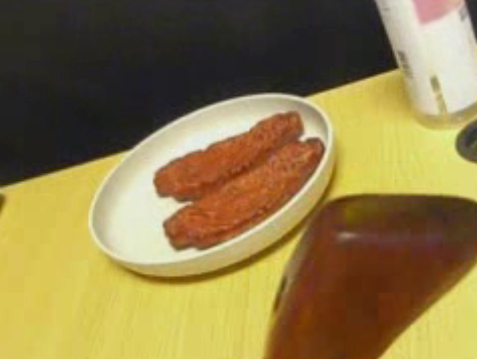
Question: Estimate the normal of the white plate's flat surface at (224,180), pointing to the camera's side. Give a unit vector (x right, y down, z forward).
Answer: (-0.47, -0.69, -0.55)

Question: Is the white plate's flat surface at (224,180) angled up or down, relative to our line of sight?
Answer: up

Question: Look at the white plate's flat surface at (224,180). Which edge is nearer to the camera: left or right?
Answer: the right edge

